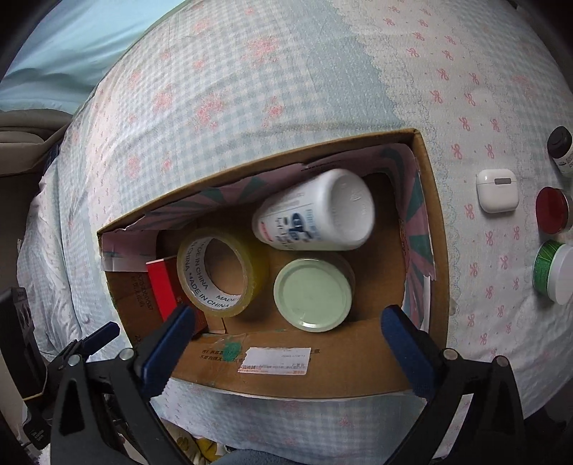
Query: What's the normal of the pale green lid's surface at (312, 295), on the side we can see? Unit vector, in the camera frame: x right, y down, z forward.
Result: (-0.39, 0.15, -0.91)
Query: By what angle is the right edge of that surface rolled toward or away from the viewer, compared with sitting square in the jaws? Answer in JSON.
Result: {"direction": "toward", "degrees": 23}
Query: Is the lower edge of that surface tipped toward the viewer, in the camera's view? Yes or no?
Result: no
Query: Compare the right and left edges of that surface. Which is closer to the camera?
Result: right
